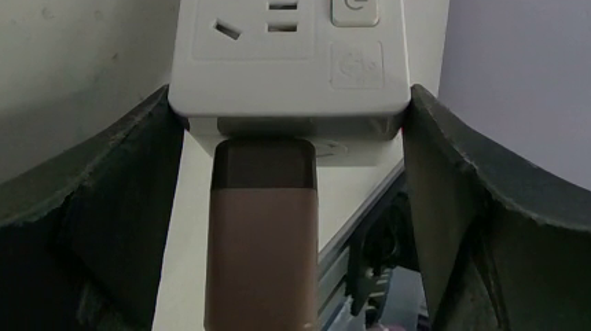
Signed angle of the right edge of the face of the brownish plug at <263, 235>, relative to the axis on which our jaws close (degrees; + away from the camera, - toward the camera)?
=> 1
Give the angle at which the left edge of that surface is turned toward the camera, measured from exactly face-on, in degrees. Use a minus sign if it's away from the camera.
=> -4
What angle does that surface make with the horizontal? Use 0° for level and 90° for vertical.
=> 72 degrees
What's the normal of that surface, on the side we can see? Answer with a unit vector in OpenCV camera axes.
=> (-0.01, -0.19, -0.98)
